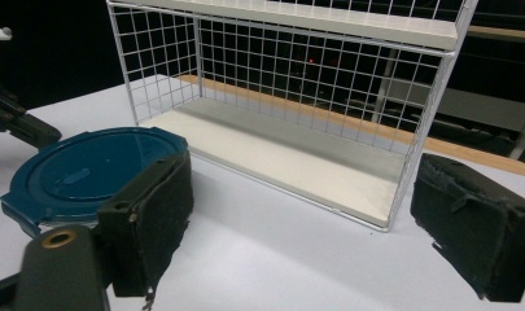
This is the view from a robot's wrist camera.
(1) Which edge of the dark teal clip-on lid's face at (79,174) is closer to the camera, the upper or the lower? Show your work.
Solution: Normal (right, down, forward): x=0.03, y=-0.84, z=-0.54
Result: the lower edge
